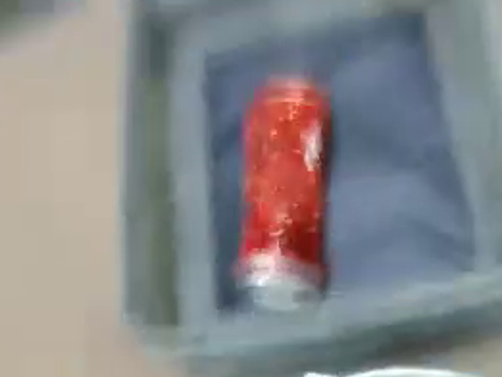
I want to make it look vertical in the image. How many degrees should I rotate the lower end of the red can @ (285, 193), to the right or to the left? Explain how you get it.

Ends: lower (283, 308); upper (289, 77)
Result: Turn it right by 2°.

